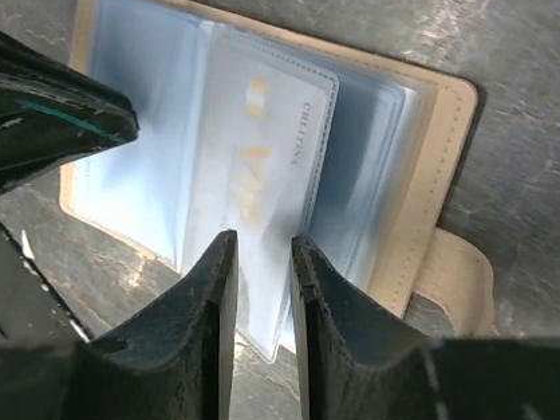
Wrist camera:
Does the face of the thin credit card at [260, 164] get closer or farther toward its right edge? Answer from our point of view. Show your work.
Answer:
Normal (right, down, forward): x=-0.66, y=0.19, z=-0.72
Result: closer
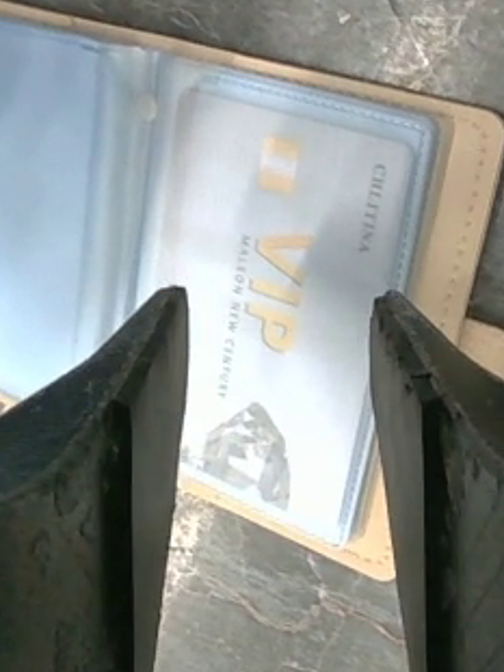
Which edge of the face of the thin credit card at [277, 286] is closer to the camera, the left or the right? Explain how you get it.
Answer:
Normal (right, down, forward): x=-0.47, y=0.27, z=-0.84
Result: the right edge
